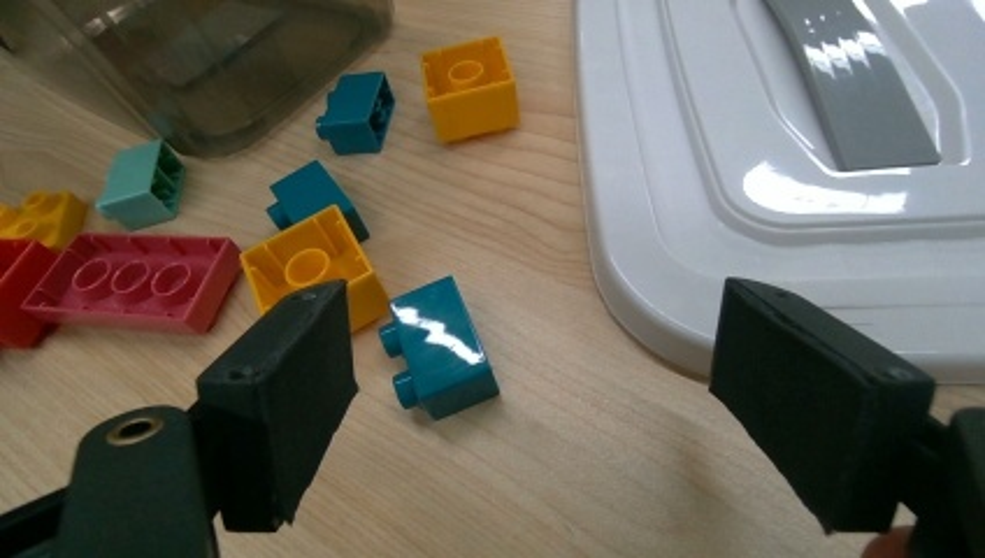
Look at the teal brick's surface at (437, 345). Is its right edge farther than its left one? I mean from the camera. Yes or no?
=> No.
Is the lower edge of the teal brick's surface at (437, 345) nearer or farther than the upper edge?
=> Nearer.
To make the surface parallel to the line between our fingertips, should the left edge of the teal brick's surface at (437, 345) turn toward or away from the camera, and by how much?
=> Turn it toward the camera by 10 degrees.
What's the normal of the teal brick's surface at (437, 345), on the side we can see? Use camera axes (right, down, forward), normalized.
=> (-0.16, -0.57, -0.80)
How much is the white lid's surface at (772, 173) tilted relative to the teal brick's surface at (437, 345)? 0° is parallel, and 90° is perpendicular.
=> 2 degrees.
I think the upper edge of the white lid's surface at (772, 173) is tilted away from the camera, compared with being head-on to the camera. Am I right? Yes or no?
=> Yes.
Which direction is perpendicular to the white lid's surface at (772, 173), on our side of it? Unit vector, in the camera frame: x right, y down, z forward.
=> (-0.13, -0.57, -0.81)
